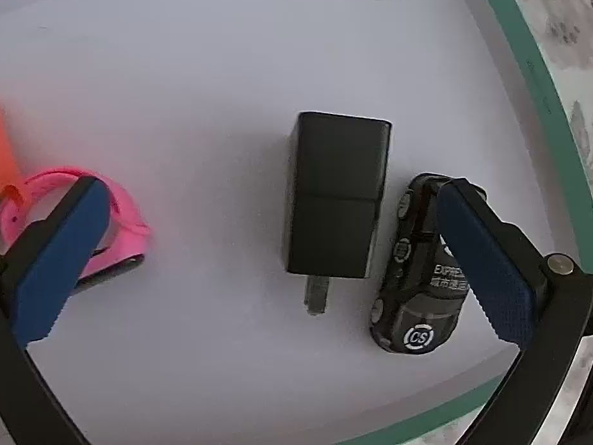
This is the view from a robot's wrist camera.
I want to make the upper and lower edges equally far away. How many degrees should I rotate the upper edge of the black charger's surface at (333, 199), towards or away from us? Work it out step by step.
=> Normal (right, down, forward): x=0.10, y=0.08, z=-0.99
Result: Turn it 1° away from us
